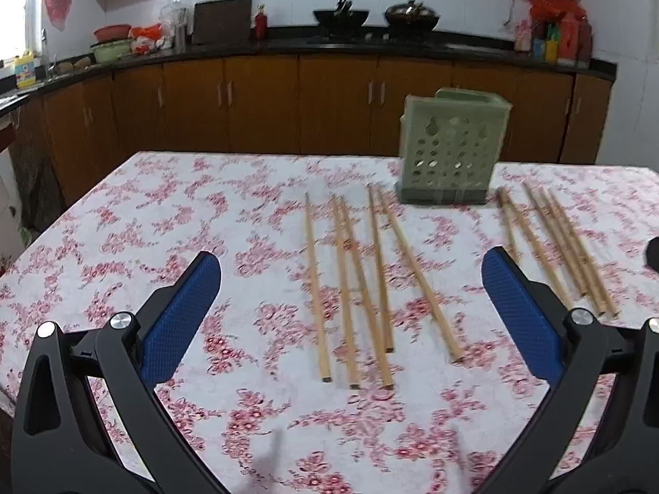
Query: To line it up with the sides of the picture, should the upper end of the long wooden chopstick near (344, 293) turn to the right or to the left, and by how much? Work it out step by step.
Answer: Ends: upper (335, 195); lower (355, 389)
Result: turn it 6 degrees right
